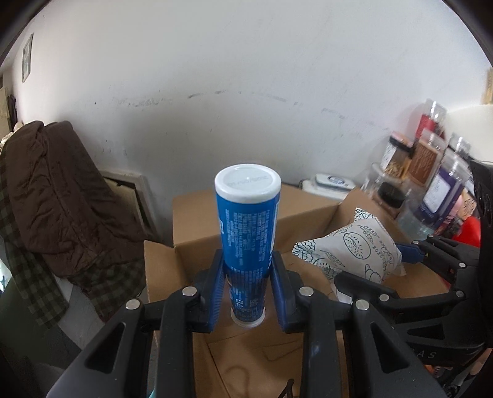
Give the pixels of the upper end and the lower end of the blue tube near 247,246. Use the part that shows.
247,163 and 246,327
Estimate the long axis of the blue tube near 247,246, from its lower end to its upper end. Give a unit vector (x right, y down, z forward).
x=0.00, y=-0.85, z=-0.52
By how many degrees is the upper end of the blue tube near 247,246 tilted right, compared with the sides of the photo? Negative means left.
0
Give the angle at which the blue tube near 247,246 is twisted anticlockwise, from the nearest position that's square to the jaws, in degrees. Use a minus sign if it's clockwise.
1
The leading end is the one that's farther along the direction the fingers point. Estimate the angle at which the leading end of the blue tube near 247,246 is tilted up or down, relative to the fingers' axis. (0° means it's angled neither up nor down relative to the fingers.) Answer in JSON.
{"direction": "down", "degrees": 72}
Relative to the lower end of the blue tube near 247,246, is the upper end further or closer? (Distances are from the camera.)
closer
